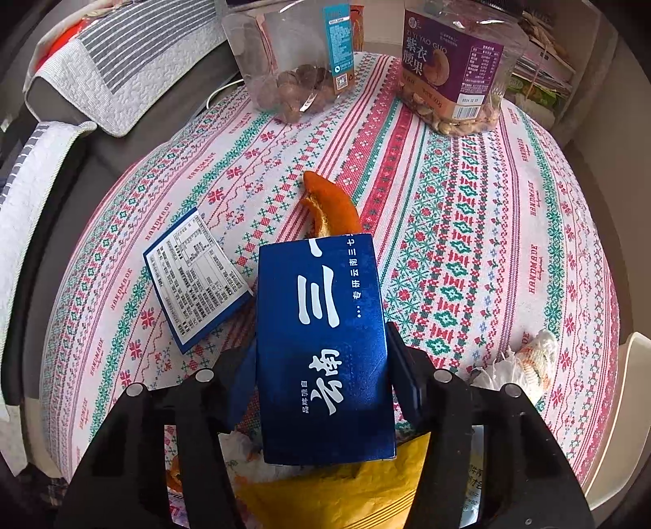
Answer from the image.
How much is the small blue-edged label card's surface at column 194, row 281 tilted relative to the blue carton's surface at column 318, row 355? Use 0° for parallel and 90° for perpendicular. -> 1 degree
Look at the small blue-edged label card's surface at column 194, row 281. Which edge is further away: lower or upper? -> upper
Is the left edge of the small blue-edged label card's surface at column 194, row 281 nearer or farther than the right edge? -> farther
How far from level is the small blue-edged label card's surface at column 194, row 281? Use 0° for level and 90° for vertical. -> 2 degrees
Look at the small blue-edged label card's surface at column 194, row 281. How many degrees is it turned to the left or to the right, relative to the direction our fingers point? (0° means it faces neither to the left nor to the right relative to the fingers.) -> 7 degrees left
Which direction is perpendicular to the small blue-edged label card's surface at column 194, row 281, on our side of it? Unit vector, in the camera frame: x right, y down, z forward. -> (-0.09, -0.41, -0.91)
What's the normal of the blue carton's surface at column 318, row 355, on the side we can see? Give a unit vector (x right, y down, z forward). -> (-0.06, -0.40, -0.91)
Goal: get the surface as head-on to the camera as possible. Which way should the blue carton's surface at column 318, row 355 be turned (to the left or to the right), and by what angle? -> turn it 5 degrees right
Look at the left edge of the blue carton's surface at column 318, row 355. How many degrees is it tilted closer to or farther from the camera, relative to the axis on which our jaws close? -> 4 degrees farther
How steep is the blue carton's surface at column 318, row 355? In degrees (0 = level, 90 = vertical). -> 2 degrees
